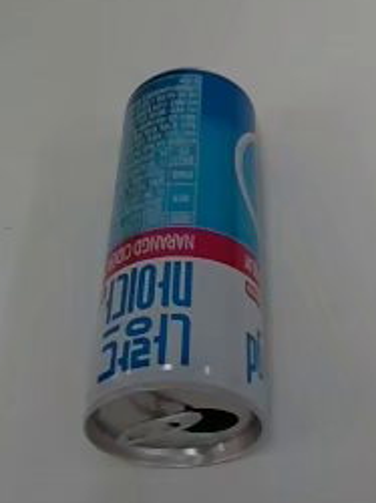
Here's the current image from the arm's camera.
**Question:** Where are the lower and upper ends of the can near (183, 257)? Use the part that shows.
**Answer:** (176, 465) and (190, 69)

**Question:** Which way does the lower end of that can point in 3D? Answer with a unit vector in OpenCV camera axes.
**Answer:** (-0.02, 0.84, -0.54)

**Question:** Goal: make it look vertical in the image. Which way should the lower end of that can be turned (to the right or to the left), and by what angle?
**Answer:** Turn it to the right by 2°

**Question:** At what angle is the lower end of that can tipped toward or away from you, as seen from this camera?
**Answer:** Toward me by 34°

